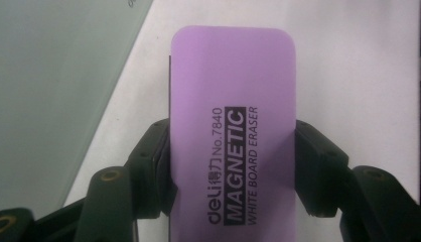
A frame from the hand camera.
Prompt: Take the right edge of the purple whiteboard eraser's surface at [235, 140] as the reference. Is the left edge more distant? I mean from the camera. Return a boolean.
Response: false

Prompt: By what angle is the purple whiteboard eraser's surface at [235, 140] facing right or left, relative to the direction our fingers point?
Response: 4 degrees right

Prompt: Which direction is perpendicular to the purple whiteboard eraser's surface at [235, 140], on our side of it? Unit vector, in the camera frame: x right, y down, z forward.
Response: x=0.08, y=-0.06, z=-1.00

